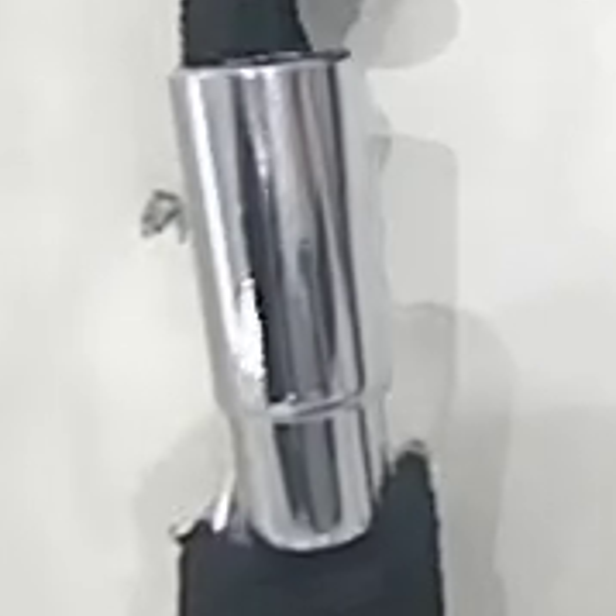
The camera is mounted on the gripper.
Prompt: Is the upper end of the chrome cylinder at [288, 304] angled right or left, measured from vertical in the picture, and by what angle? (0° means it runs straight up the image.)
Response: 7° left

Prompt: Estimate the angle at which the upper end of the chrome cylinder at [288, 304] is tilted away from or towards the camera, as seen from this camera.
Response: 8° towards

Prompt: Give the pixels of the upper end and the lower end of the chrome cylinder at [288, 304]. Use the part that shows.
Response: [257, 59] and [320, 548]

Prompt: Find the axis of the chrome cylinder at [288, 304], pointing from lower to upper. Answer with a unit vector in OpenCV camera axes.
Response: x=-0.12, y=-0.98, z=-0.14

